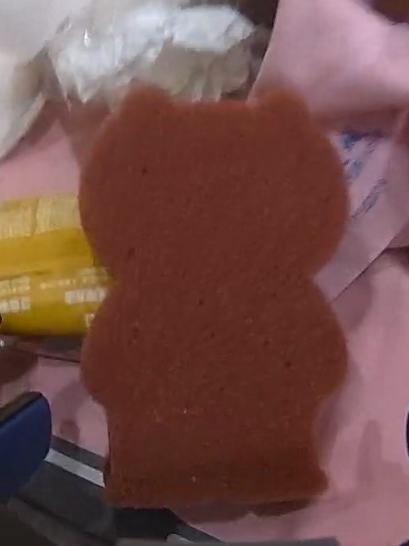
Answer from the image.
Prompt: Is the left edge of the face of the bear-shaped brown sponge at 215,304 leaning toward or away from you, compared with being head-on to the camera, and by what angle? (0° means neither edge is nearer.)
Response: Toward me by 7°.

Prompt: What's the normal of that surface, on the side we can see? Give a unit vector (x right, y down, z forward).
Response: (0.11, -0.03, -0.99)

